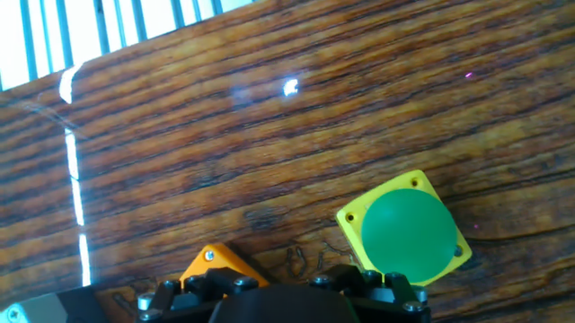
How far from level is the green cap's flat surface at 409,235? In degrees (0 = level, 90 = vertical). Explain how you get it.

Normal (right, down, forward): [-0.13, -0.12, -0.98]
Up: [-0.12, -0.15, -0.98]
Result: 2°

